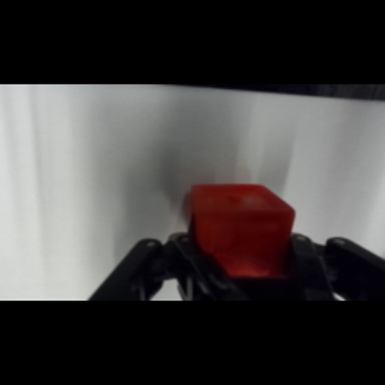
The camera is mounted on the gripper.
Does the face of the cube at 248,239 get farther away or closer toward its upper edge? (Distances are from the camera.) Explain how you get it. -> Normal (right, down, forward): [0.04, 0.14, -0.99]
Result: closer
